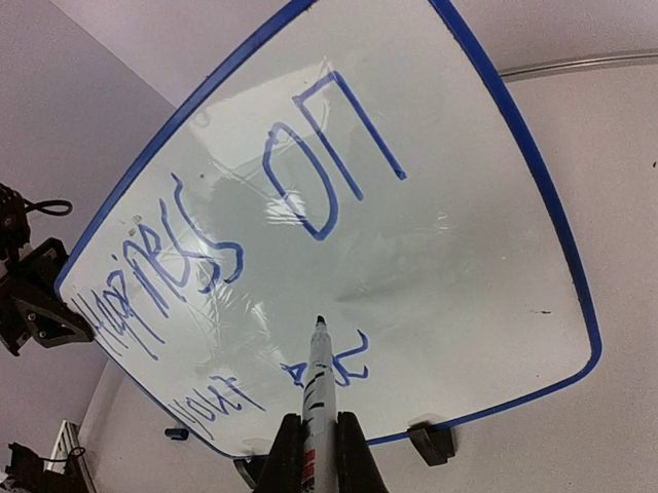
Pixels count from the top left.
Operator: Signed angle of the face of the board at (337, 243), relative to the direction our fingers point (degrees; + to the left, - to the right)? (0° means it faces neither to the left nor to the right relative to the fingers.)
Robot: 14
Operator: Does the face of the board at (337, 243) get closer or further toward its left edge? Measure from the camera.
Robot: further
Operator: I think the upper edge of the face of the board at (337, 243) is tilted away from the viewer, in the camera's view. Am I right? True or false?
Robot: false
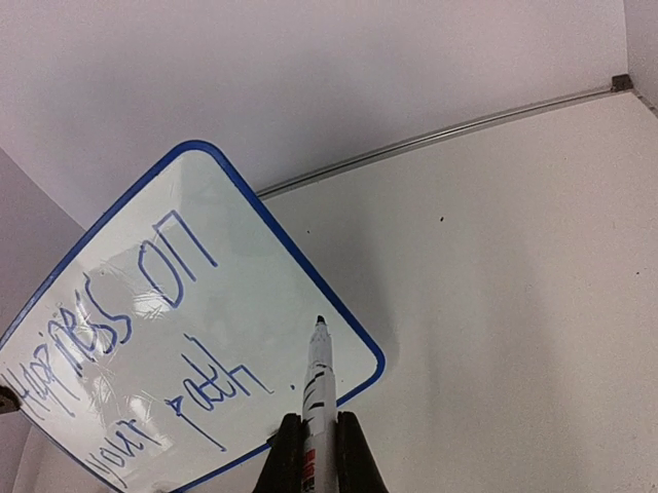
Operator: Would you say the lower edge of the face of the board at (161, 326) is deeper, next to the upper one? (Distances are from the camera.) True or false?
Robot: true
